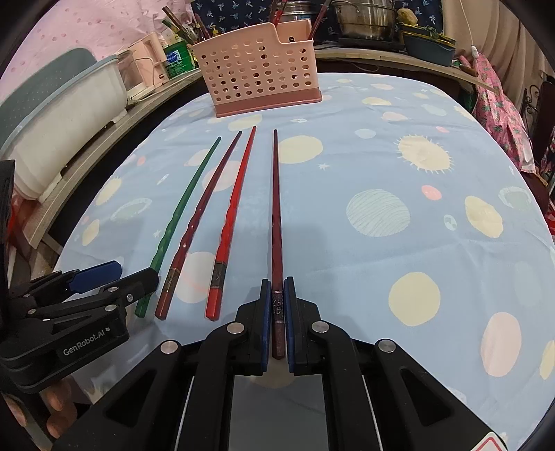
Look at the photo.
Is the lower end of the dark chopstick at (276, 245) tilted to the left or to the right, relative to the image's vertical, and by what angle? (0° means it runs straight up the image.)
To the right by 1°
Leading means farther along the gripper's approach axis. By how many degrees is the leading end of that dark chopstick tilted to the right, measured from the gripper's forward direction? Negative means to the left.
-2
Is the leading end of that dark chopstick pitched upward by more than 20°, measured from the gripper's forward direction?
Yep
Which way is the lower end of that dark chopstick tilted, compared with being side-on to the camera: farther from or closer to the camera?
Closer to the camera
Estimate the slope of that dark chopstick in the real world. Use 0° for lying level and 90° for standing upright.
2°
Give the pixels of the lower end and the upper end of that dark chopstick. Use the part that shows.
(279, 359) and (274, 129)
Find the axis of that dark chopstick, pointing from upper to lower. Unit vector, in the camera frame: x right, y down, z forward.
[0.02, 0.76, -0.65]
